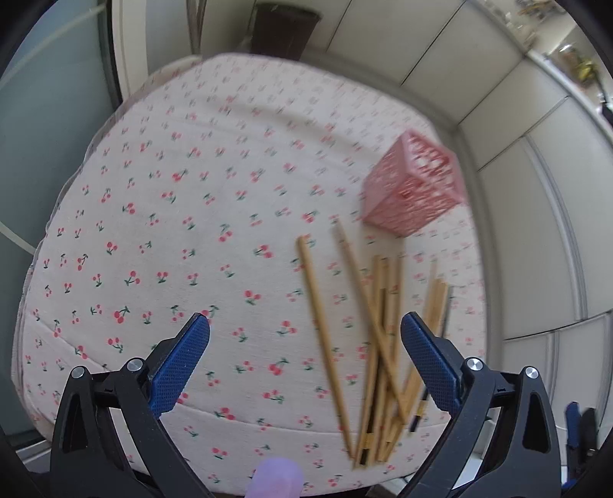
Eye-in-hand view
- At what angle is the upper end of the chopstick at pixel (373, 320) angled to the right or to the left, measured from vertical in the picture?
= To the left by 19°
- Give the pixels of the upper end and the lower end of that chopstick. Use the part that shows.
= (335, 221) and (404, 419)
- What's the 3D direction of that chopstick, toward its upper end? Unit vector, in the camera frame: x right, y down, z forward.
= [-0.31, -0.91, 0.29]
